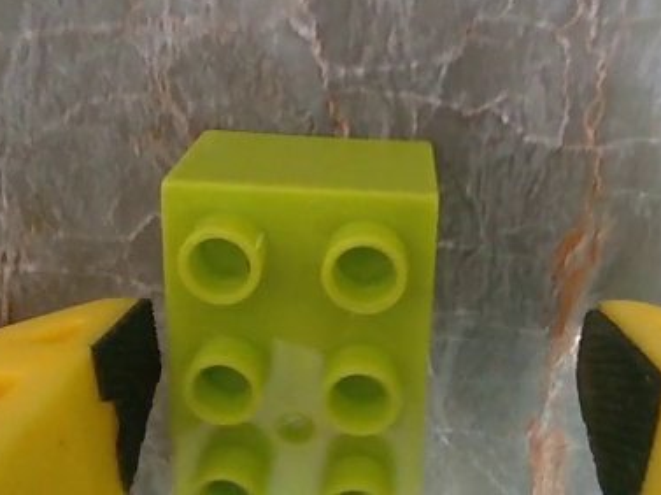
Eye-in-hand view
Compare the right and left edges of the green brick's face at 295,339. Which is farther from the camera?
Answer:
Left.
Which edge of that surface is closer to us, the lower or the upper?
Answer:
Upper.
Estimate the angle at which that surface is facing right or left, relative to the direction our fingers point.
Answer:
Left by 2 degrees.
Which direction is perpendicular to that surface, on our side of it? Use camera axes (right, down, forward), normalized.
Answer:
[-0.10, 0.48, -0.87]
